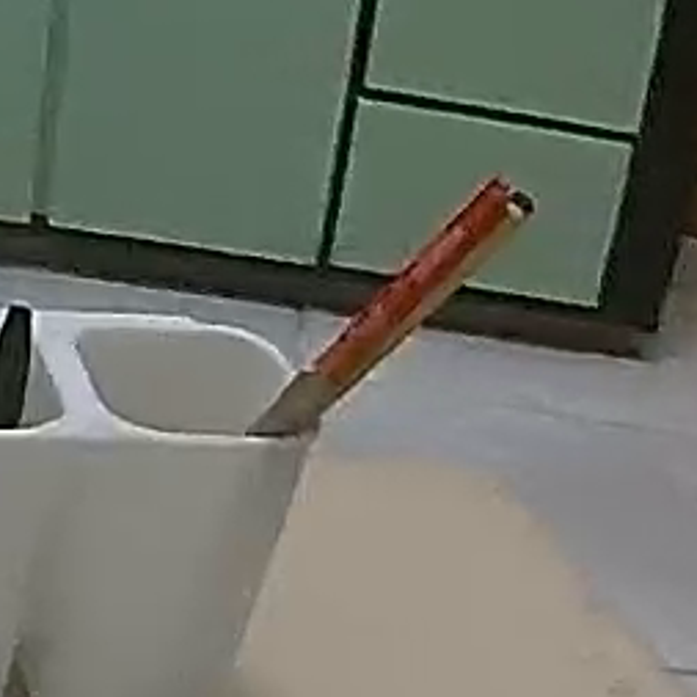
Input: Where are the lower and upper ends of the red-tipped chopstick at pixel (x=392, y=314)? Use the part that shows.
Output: (x=266, y=441) and (x=515, y=184)
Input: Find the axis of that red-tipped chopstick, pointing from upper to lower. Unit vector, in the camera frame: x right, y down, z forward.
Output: [-0.67, 0.65, 0.37]
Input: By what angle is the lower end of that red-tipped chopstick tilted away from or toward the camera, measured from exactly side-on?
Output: away by 20°
